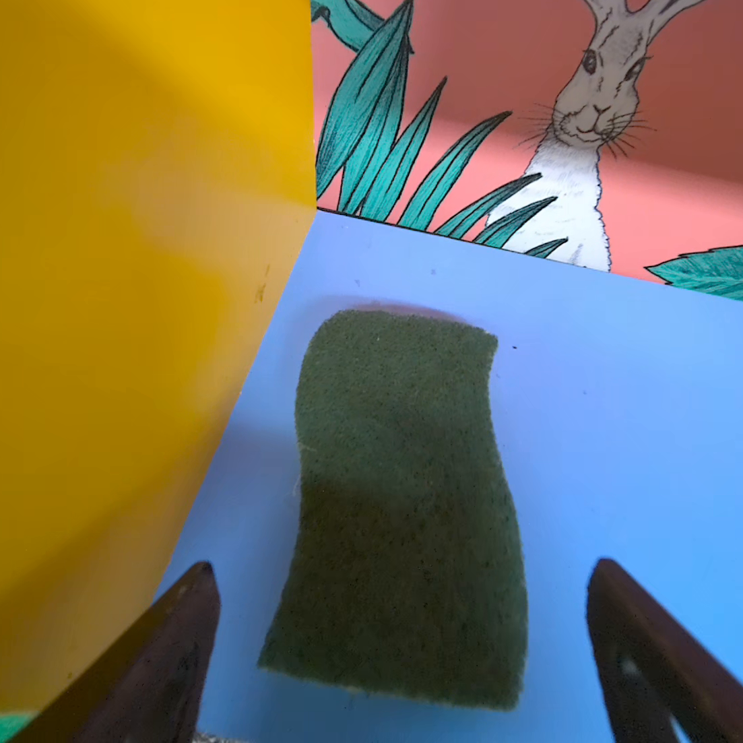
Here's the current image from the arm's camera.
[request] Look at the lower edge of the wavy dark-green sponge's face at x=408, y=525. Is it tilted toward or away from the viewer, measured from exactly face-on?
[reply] toward
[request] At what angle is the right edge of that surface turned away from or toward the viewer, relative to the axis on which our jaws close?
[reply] 6 degrees away
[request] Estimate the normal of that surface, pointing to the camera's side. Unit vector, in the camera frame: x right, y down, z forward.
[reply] x=0.06, y=-0.50, z=-0.87
